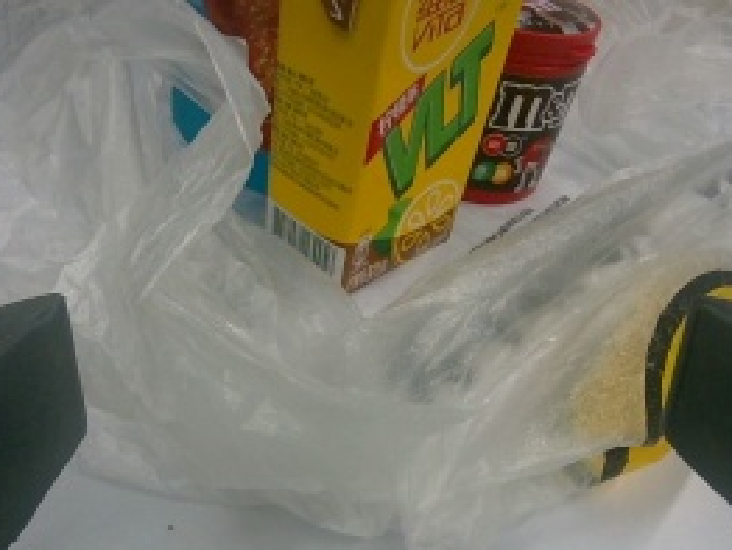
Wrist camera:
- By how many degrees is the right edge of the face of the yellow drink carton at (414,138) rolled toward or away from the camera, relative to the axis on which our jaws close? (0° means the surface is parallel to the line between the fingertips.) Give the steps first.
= Normal (right, down, forward): x=0.70, y=0.52, z=-0.48
Line between the fingertips: x=1.00, y=0.00, z=0.05
Result: Away from the camera by 43 degrees.
